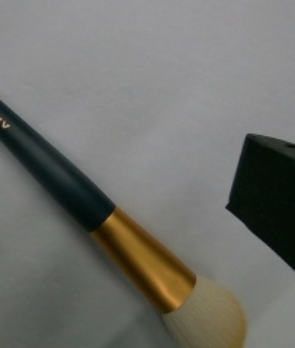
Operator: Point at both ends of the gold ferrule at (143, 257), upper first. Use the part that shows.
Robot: (106, 218) and (184, 299)
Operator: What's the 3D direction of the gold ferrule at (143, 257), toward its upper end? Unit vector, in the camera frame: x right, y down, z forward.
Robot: (-0.68, -0.72, -0.15)
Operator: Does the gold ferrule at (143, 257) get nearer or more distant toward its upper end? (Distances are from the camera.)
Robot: nearer
